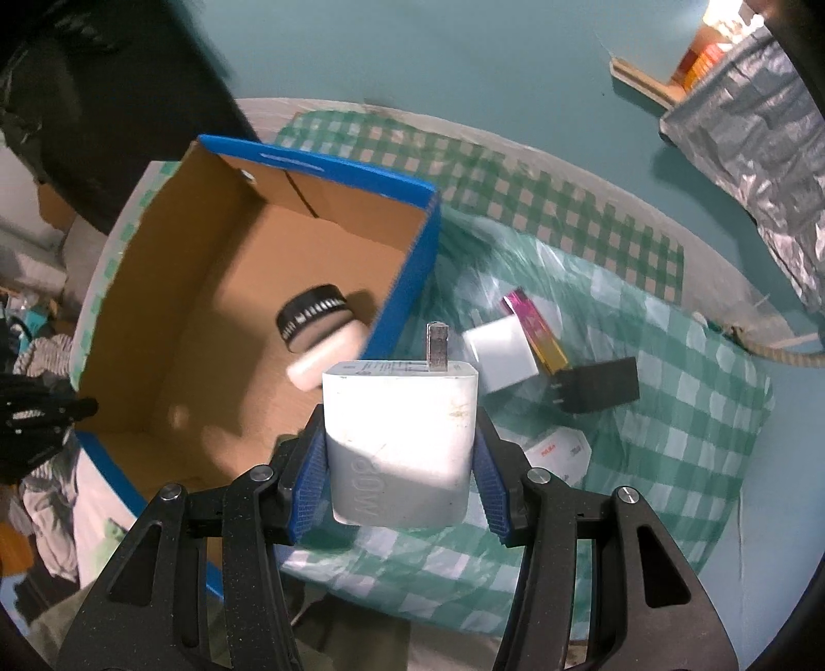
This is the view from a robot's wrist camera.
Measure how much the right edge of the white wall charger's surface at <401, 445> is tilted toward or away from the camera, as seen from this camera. toward by 2 degrees
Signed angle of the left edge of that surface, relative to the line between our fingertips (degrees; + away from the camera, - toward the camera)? 2
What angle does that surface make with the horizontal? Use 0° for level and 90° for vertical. 12 degrees
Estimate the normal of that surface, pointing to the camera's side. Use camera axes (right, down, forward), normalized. [0.00, 0.05, -1.00]
